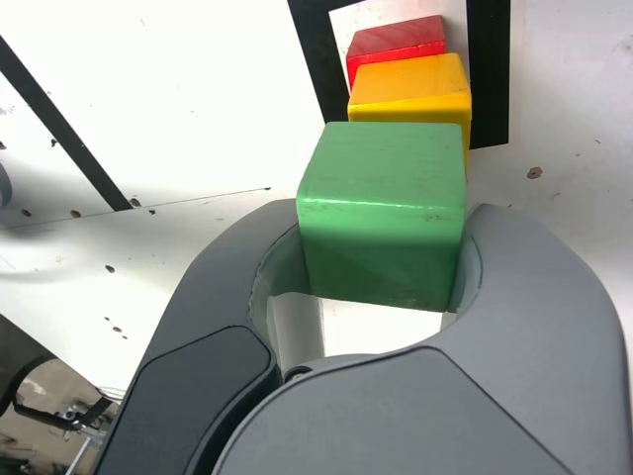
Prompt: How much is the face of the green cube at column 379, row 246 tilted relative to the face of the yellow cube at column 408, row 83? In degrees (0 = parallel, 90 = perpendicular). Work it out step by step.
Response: Normal (right, down, forward): (-0.24, 0.58, -0.78)
Other normal: (-0.20, -0.72, -0.67)
Result: 81 degrees.

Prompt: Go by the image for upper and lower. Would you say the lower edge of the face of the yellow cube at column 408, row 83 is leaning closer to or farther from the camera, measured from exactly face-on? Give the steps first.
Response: Normal (right, down, forward): (-0.20, -0.72, -0.67)
Result: Closer.

